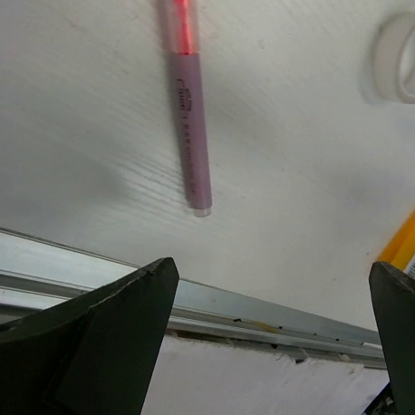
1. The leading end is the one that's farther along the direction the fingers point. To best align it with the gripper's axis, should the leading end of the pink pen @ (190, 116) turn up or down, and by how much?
turn it 70 deg down
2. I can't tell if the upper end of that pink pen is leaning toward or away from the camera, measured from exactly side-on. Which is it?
toward
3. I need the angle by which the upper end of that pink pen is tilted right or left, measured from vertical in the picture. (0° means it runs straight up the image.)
6 deg left
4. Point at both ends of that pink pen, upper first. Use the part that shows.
(178, 0) and (200, 216)
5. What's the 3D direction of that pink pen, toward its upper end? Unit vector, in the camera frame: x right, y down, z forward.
(-0.08, -0.87, -0.48)
